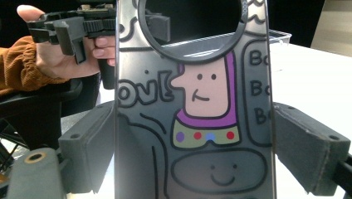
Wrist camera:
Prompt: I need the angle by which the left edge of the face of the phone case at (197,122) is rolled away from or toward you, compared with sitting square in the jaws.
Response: 4° away

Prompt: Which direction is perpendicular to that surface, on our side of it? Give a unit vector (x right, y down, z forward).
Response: (-0.06, -0.07, -1.00)

